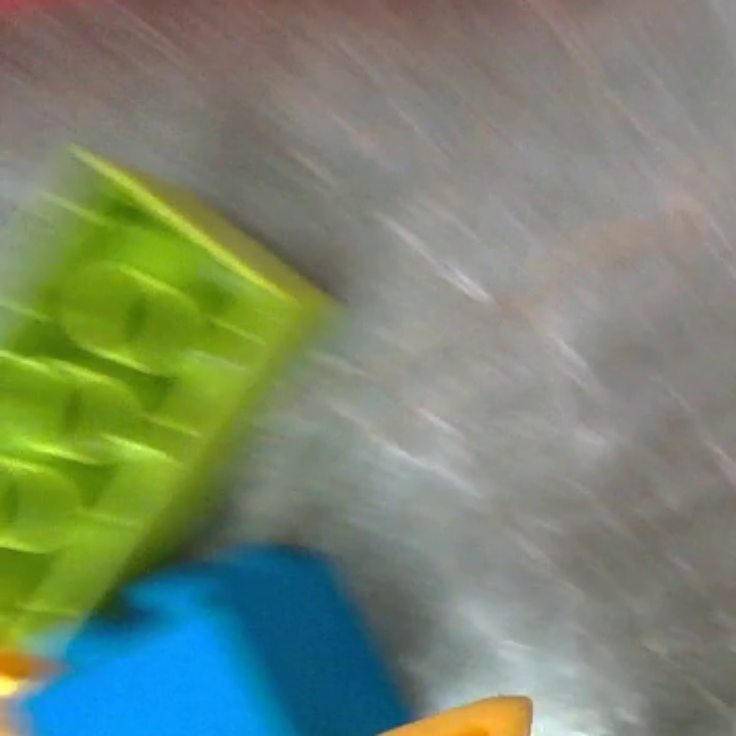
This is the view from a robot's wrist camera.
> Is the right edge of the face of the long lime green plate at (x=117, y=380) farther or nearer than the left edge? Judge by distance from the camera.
nearer
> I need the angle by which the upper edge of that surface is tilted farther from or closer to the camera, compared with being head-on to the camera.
0°
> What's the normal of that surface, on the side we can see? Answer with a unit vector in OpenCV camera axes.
x=-0.39, y=-0.02, z=-0.92
